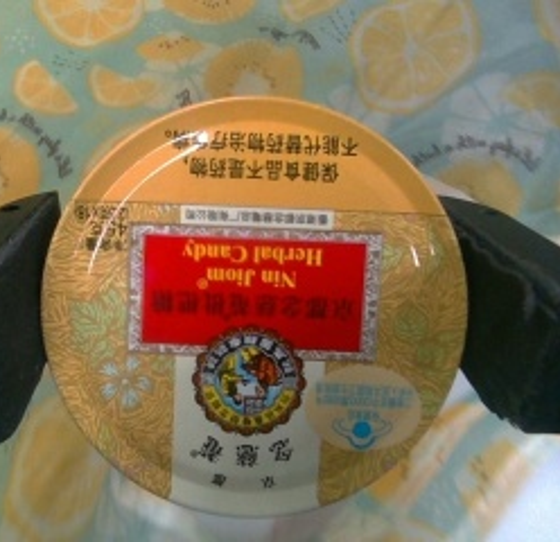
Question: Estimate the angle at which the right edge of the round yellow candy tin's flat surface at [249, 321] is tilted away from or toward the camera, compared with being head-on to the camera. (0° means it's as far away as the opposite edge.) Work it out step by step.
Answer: Normal (right, down, forward): (0.12, 0.07, -0.99)
Result: 3° away

